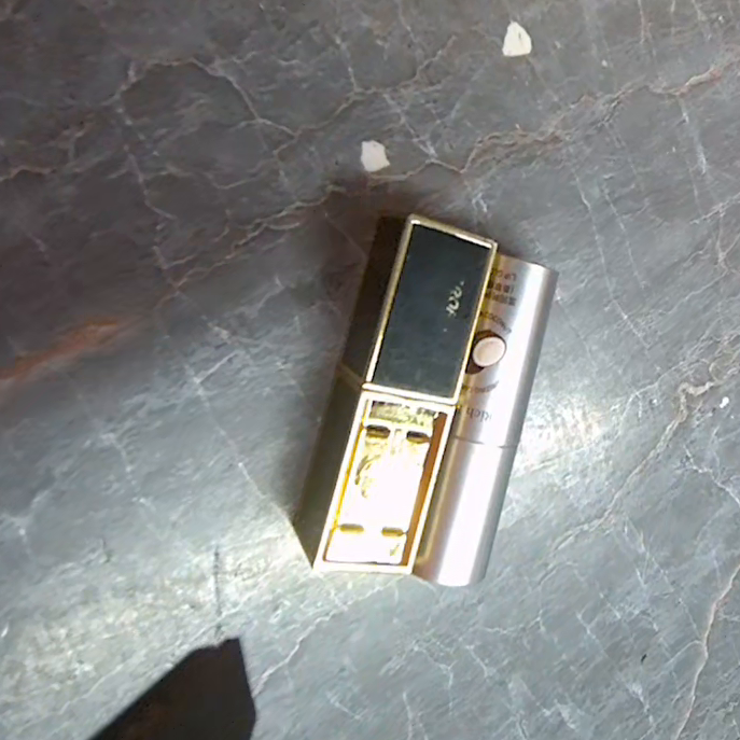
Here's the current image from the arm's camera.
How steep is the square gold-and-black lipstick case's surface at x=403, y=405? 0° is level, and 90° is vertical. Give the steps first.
Normal (right, down, forward): [0.25, 0.22, -0.94]
Up: [0.26, 0.20, -0.94]
Result: 1 degree.
